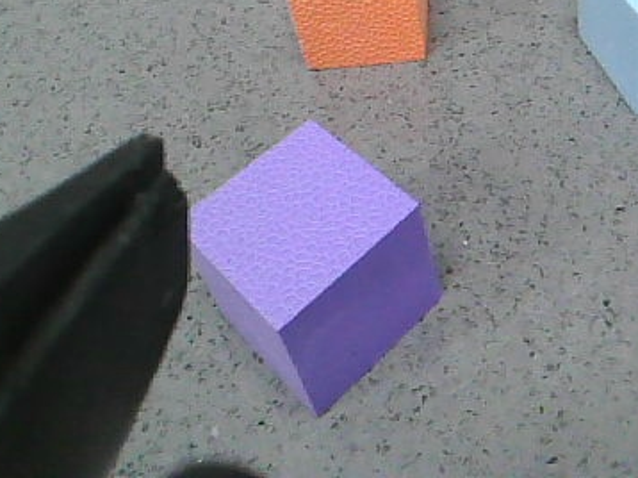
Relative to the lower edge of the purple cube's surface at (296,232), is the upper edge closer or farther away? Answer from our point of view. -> farther away
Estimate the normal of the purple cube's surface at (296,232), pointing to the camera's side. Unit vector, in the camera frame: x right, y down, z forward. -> (-0.22, -0.55, -0.80)
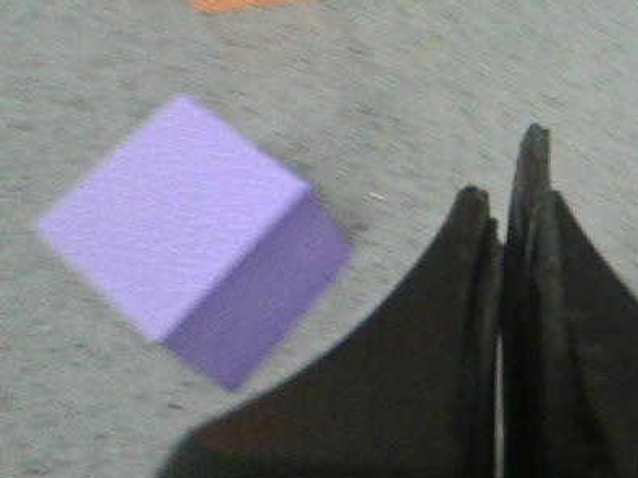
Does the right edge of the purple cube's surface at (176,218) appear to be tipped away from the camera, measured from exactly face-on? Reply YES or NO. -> NO
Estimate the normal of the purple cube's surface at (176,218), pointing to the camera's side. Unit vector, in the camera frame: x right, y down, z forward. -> (-0.27, -0.38, -0.89)
